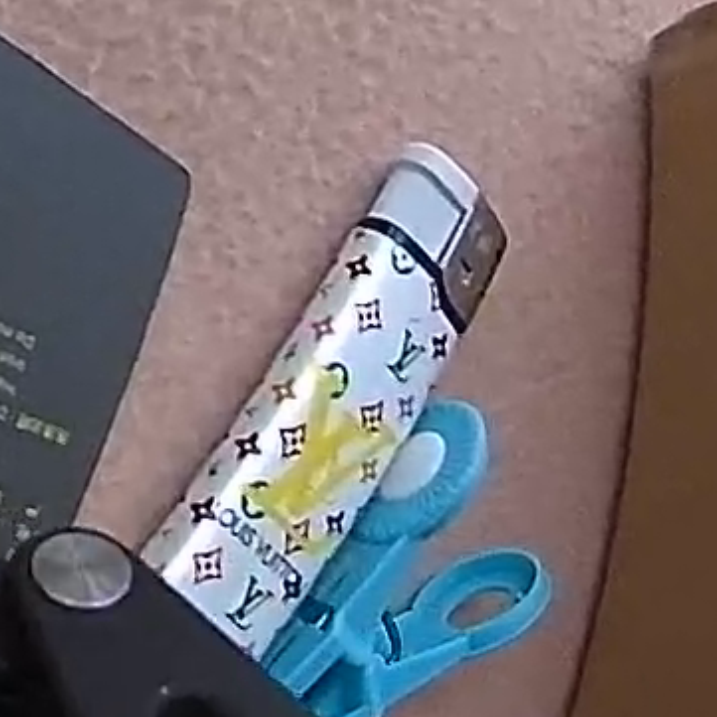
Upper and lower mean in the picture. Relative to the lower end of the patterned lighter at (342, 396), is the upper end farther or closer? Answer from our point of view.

Farther

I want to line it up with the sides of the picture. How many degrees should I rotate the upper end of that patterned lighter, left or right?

Turn it 31° left

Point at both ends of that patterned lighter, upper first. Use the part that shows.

(464, 164) and (194, 614)

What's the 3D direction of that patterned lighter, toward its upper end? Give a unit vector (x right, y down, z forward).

(0.47, -0.80, 0.38)

